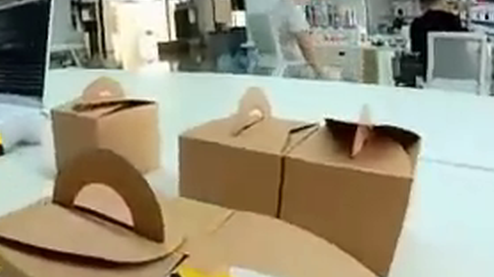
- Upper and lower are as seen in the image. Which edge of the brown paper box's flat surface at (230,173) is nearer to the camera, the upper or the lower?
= upper
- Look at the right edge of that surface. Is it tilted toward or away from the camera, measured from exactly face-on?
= toward
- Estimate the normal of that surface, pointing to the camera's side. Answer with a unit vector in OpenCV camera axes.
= x=-0.48, y=0.23, z=-0.85
